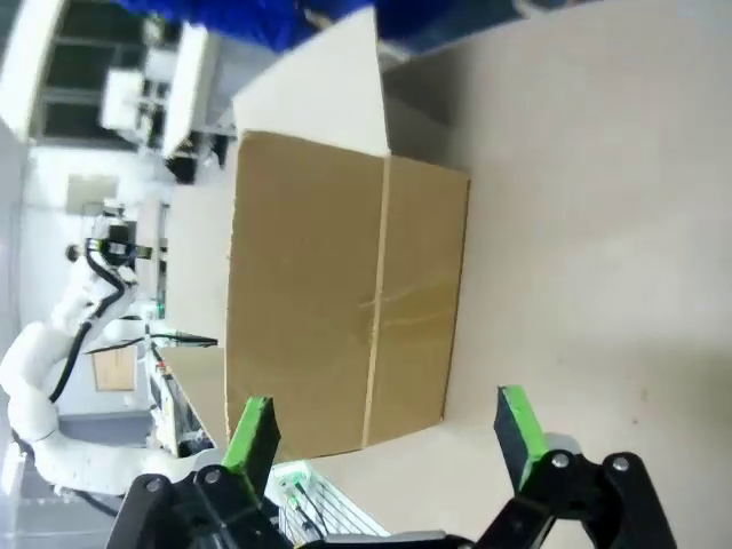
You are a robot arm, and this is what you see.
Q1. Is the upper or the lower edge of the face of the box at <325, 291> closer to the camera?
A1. upper

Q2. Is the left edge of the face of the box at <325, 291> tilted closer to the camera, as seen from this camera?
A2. yep

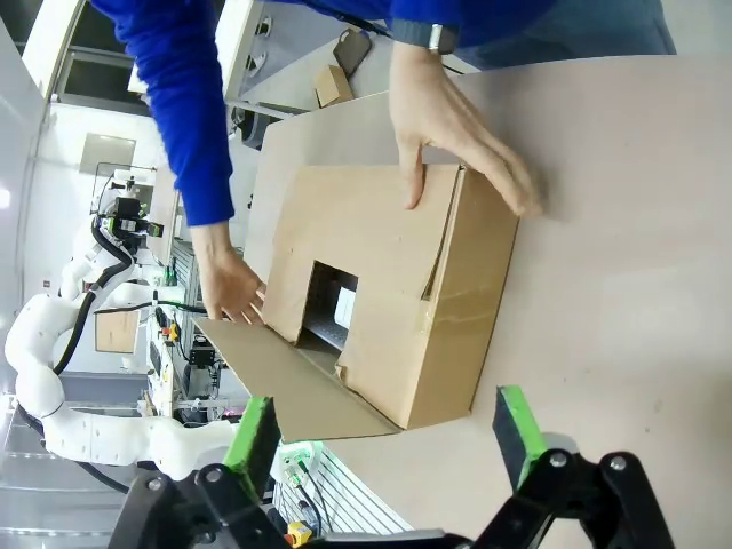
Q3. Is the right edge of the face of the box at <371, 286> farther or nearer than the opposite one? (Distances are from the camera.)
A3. nearer

